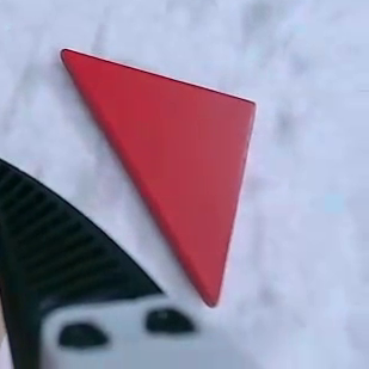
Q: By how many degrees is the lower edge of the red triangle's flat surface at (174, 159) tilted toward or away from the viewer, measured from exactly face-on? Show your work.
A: Normal (right, down, forward): [0.25, -0.21, -0.94]
Result: 15 deg toward the viewer
